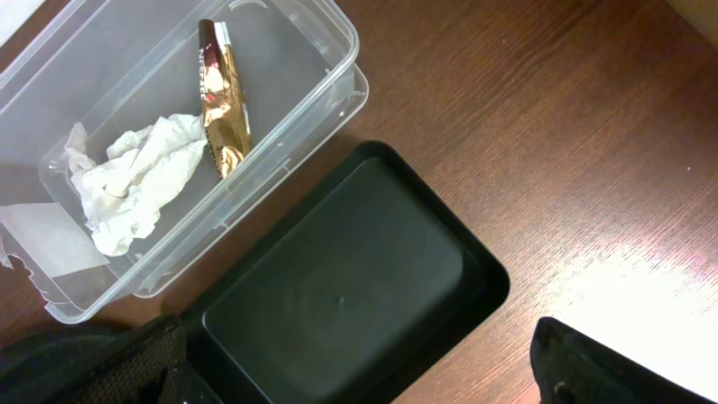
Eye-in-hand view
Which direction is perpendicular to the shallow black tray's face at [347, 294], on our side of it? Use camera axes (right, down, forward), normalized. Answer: x=-0.07, y=-0.02, z=-1.00
